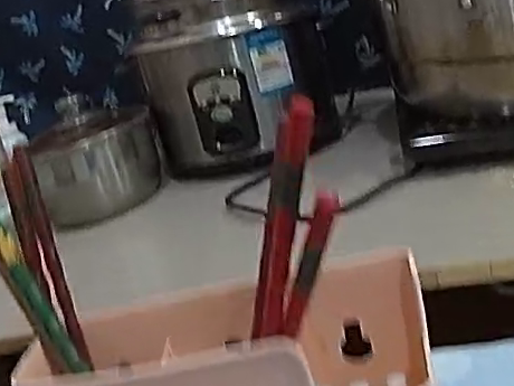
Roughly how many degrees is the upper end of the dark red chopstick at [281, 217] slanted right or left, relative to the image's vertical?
8° right
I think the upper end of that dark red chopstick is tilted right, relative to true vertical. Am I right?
yes
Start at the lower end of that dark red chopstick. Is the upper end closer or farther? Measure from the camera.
closer
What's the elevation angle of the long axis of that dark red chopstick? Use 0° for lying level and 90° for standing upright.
67°
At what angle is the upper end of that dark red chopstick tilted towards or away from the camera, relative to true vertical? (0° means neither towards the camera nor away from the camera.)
10° towards
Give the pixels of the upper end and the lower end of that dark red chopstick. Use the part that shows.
[299, 94] and [263, 341]
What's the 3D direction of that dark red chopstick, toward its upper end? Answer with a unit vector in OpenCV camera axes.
[0.11, -0.90, -0.43]
